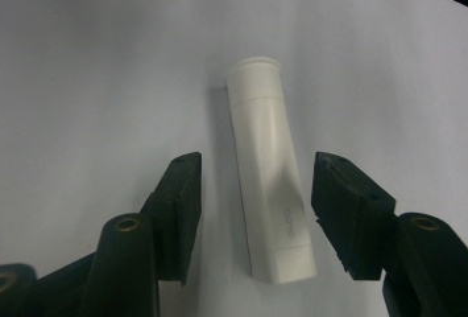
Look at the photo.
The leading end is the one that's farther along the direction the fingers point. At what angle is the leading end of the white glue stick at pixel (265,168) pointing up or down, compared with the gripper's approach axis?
up by 57°
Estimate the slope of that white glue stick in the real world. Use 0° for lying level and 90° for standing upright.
2°
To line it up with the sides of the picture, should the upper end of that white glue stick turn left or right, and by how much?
turn it right by 9°
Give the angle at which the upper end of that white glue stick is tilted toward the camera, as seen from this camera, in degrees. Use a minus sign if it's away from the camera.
-14
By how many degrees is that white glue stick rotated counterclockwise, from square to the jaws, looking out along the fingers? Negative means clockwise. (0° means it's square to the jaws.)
8
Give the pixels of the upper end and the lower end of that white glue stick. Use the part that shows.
(248,59) and (282,283)
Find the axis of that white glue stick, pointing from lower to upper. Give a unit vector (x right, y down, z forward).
(-0.12, -0.96, 0.25)
